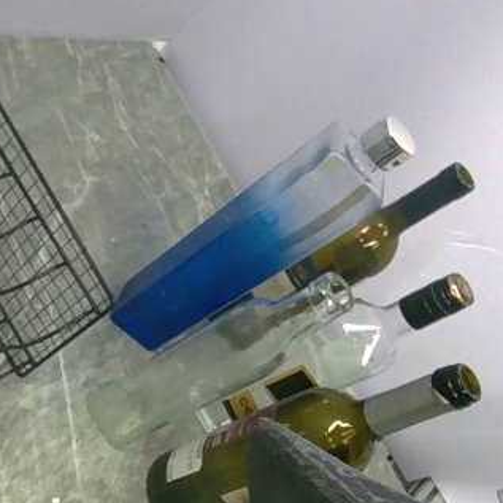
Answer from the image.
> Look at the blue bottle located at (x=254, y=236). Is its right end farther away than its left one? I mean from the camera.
no
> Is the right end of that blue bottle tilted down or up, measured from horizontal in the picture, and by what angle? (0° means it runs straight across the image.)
up by 36°
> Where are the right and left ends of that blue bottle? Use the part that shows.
(x=405, y=128) and (x=122, y=332)
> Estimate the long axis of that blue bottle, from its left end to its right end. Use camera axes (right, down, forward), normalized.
x=0.70, y=-0.50, z=-0.51
